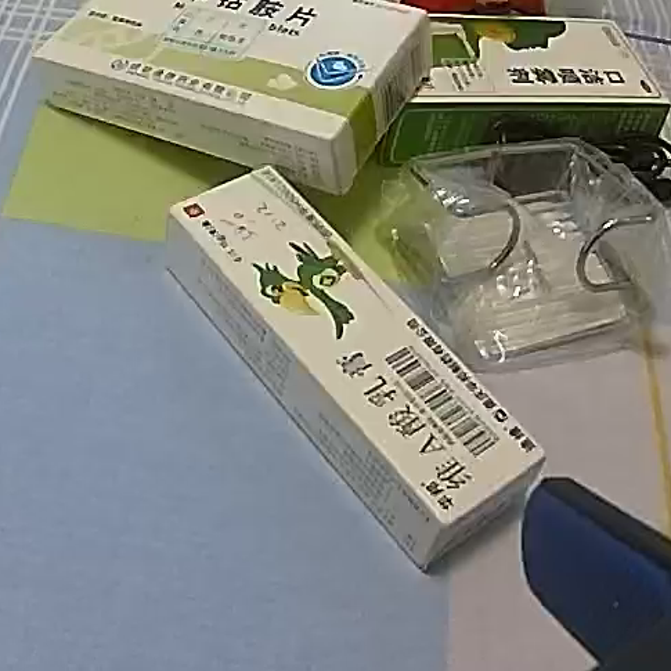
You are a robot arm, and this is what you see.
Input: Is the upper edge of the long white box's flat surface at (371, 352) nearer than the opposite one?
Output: No
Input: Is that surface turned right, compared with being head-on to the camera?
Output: Yes
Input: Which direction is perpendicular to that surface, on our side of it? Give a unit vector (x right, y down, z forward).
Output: (0.17, -0.60, -0.78)
